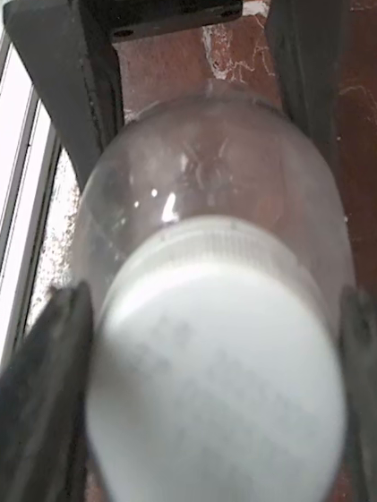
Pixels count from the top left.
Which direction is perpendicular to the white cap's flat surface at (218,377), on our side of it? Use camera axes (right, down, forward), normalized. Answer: x=-0.03, y=0.41, z=-0.91
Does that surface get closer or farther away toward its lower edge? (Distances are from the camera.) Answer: farther away
